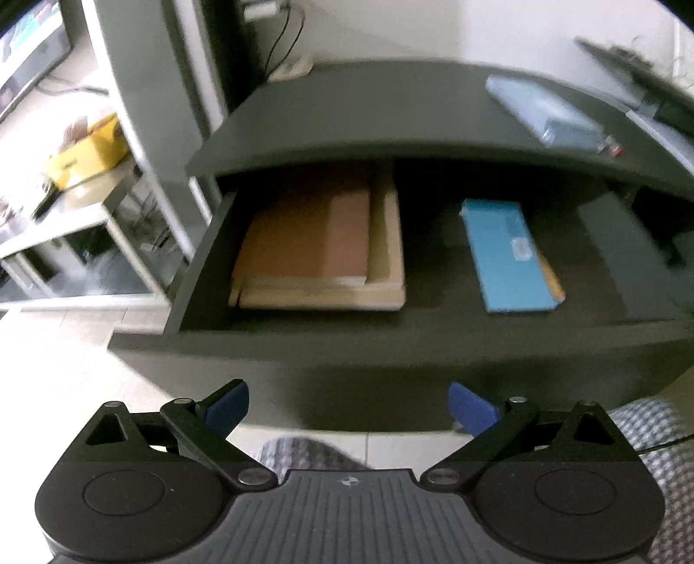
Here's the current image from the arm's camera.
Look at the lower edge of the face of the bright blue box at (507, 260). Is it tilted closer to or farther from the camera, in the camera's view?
closer
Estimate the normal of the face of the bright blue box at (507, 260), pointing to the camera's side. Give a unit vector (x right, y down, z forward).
(-0.11, -0.64, -0.76)
